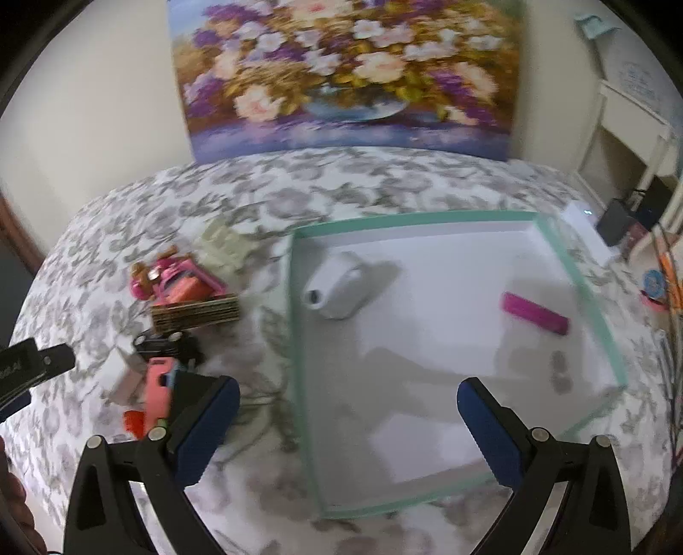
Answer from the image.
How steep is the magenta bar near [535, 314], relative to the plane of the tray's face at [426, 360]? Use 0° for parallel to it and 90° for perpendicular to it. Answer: 2°
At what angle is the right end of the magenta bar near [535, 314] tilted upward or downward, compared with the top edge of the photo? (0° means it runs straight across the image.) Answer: 25° down
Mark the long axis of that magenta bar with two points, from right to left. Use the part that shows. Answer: [569, 331] and [500, 299]
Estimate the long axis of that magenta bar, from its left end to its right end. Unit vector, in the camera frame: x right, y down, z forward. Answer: (0.88, 0.33, -0.34)
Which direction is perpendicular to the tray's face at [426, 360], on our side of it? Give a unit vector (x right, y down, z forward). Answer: (-0.05, -0.59, -0.80)
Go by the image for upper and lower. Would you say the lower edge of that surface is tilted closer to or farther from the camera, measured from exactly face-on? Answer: closer
